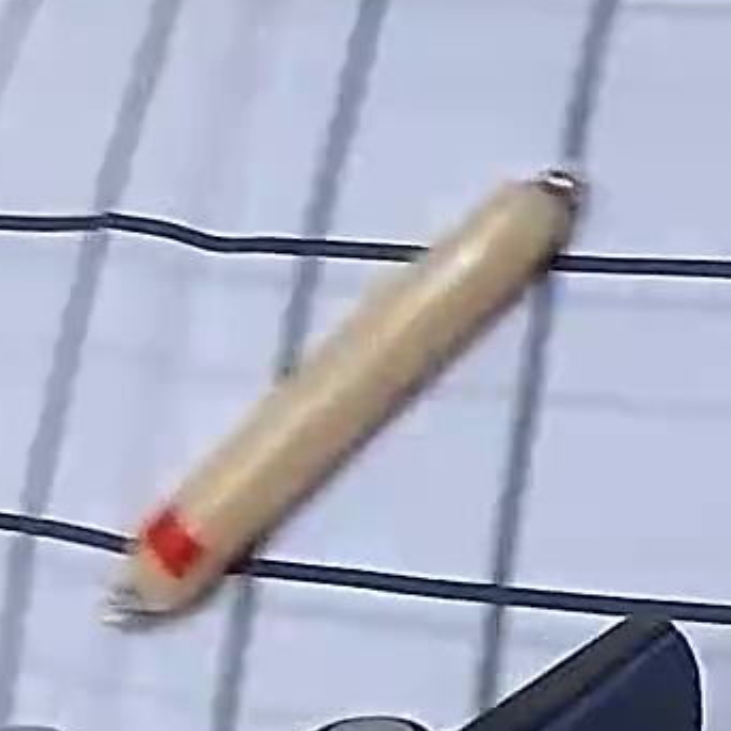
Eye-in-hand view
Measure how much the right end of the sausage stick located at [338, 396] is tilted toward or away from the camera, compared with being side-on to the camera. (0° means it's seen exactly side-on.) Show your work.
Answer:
Ends: right [578, 178]; left [110, 623]
Axis, left to right (right, down, forward): (0.75, -0.66, -0.02)
Result: 2 deg toward the camera
